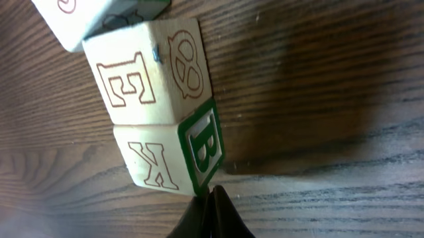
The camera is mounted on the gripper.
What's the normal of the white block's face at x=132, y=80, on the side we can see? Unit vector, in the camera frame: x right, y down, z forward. x=-0.37, y=0.41, z=-0.84
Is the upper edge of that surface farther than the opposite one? No
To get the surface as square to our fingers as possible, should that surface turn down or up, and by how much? Turn it 1 deg up
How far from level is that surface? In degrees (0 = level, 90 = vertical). 2 deg
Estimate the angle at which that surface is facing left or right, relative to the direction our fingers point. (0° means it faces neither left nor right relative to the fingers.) 21 deg left
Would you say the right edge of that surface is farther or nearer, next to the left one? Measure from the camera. Nearer
